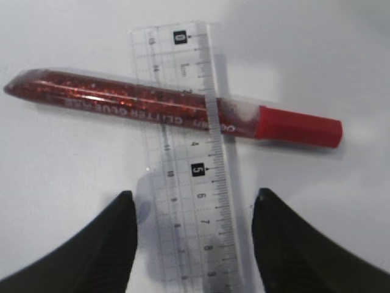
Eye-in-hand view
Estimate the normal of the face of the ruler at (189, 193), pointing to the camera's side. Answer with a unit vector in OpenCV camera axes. x=-0.08, y=0.12, z=-0.99
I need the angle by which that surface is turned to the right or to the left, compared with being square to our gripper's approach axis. 6 degrees to the left
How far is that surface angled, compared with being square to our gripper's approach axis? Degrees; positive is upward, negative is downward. 20
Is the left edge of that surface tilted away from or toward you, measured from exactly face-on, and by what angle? 6 degrees away from me
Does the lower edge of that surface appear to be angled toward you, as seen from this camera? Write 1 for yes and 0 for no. 0
